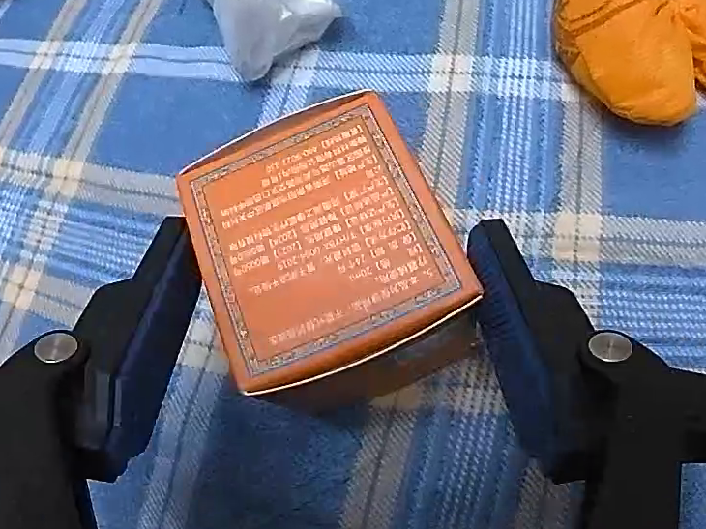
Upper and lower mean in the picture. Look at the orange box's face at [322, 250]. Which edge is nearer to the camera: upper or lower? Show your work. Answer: Normal (right, down, forward): [-0.20, -0.30, -0.93]
Result: the lower edge
